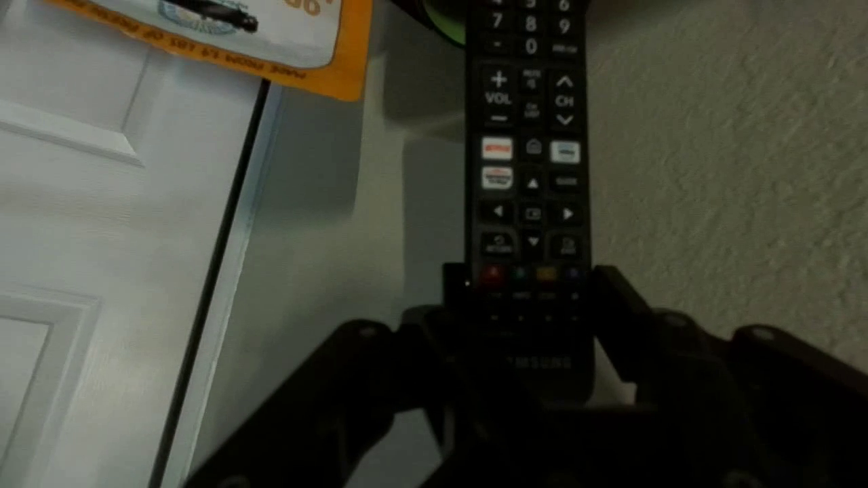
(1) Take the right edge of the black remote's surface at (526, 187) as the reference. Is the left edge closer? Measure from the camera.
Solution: yes
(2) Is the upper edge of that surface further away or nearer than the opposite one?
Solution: further away
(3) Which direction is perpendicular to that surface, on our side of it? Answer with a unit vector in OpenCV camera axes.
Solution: [0.14, -0.16, -0.98]
